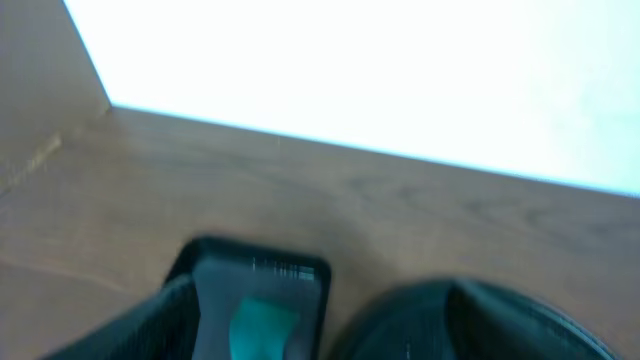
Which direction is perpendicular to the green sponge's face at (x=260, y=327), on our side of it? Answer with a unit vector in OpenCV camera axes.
[0.09, -0.68, -0.73]
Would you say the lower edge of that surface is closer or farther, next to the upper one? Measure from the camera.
closer
